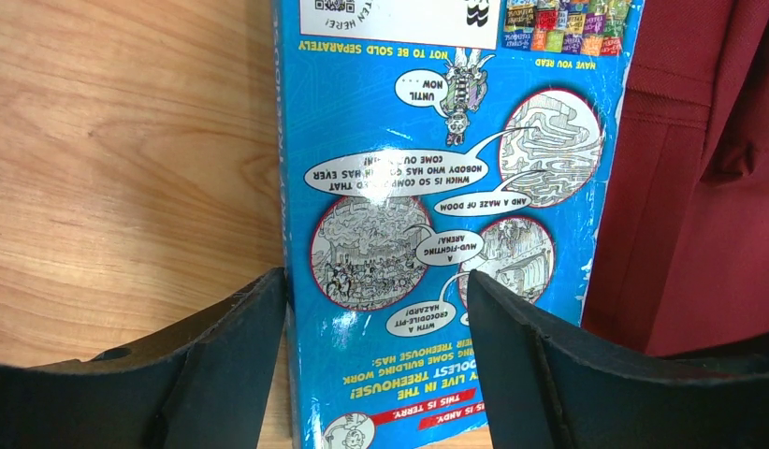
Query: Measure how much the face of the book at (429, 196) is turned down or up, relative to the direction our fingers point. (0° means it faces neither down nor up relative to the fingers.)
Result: Up by 34°
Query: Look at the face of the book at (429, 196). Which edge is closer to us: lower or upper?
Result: Upper
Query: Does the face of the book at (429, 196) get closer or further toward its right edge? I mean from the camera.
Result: Further
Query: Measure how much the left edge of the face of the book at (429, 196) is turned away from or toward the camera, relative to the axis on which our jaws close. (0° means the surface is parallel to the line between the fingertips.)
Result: Toward by 20°
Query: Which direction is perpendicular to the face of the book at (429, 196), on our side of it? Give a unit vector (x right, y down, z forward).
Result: (0.35, 0.28, -0.89)
